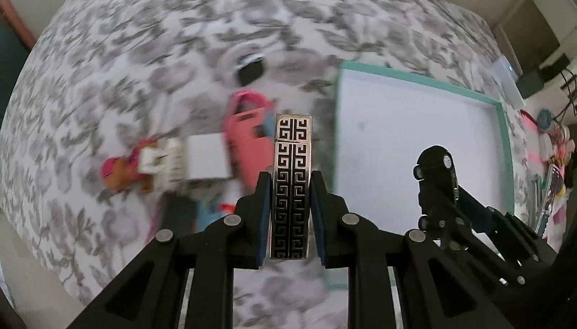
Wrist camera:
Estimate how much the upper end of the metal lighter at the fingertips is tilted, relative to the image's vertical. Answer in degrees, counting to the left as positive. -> -3
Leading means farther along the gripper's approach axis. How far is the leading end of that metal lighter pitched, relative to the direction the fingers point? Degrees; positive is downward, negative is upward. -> -55
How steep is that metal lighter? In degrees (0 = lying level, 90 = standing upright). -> 2 degrees
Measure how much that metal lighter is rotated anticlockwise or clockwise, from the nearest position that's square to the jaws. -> clockwise by 3 degrees
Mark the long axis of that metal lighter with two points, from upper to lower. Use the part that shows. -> column 293, row 114 and column 286, row 260
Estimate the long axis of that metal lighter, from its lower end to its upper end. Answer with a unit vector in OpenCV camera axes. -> [0.05, -0.99, 0.14]
